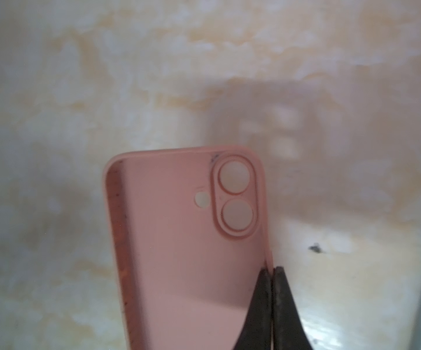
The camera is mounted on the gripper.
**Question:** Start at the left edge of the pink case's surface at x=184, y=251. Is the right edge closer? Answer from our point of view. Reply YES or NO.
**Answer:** YES

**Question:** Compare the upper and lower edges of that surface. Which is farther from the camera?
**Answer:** The lower edge

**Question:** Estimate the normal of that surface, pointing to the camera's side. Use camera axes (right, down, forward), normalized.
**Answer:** (-0.36, 0.12, -0.92)

